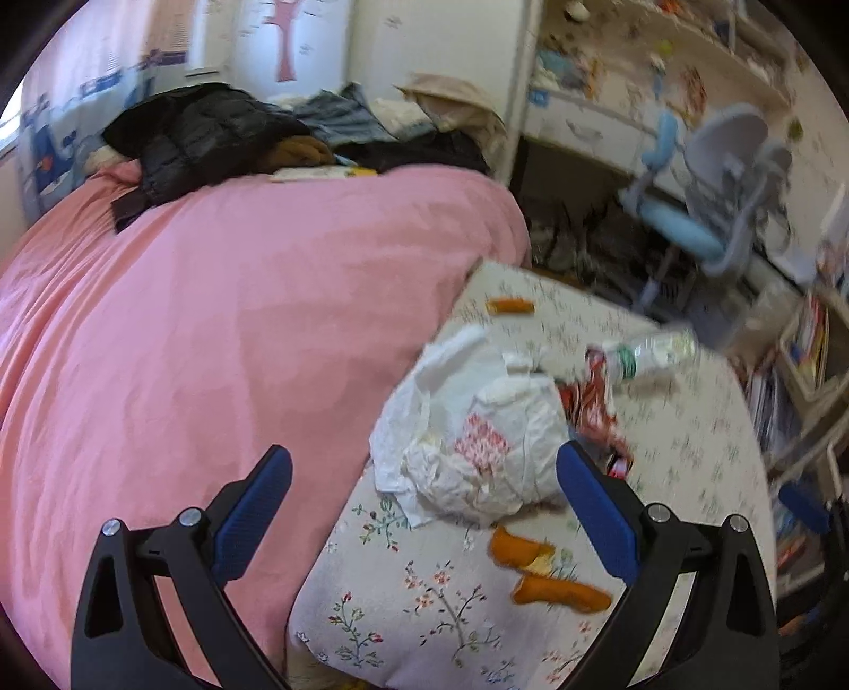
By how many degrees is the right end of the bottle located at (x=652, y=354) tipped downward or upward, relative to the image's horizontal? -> 16 deg up.
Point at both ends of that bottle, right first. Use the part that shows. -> (x=697, y=340) and (x=605, y=367)
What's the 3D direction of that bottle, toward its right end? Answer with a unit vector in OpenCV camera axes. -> x=0.97, y=-0.22, z=-0.07
